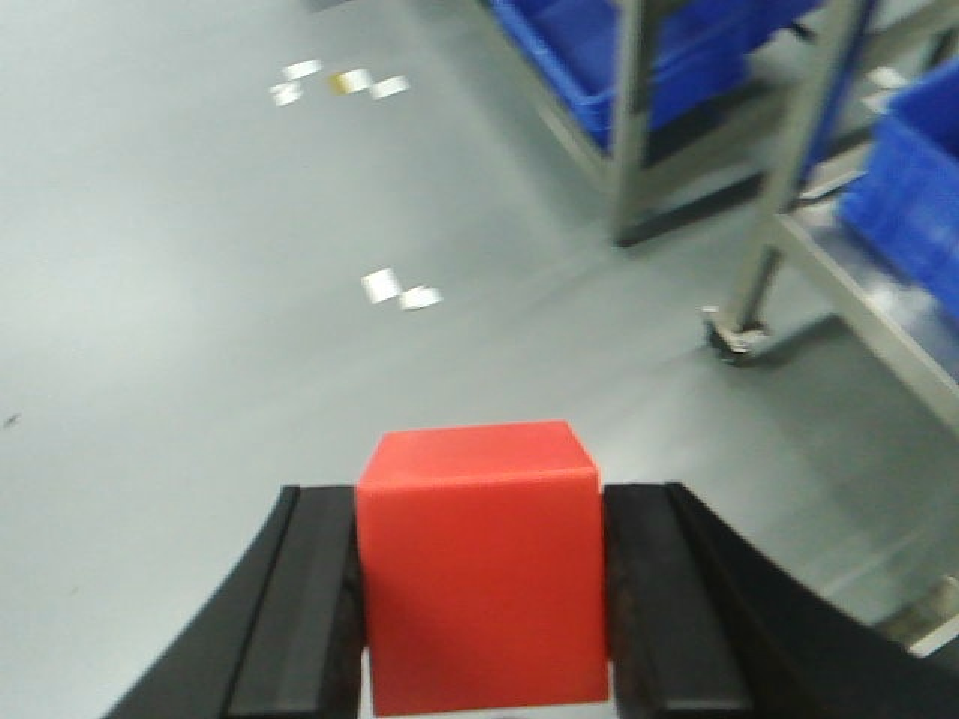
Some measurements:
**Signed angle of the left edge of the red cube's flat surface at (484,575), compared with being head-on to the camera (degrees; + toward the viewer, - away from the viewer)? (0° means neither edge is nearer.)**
3

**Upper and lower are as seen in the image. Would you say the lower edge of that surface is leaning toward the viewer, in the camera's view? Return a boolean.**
false

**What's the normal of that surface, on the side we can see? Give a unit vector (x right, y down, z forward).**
(0.04, 0.21, -0.98)

